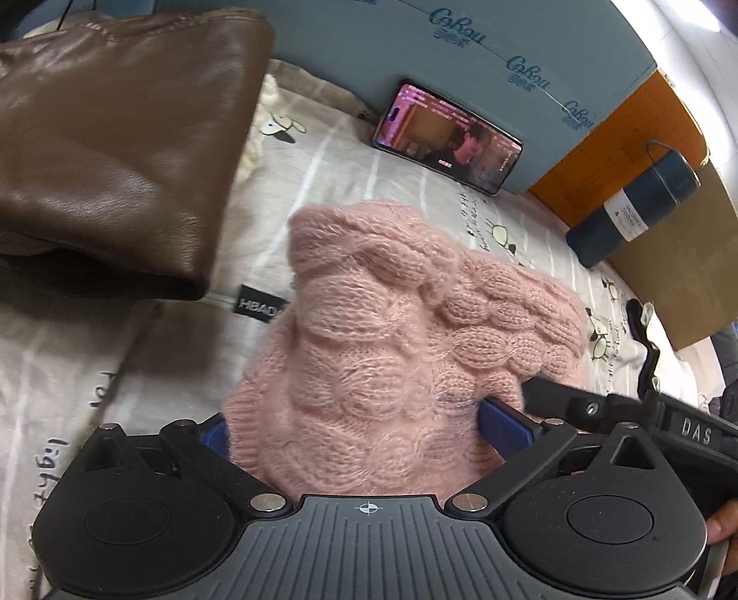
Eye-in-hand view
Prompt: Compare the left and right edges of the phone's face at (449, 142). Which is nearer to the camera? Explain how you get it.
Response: Normal (right, down, forward): [0.24, 0.60, -0.76]
Result: Left.

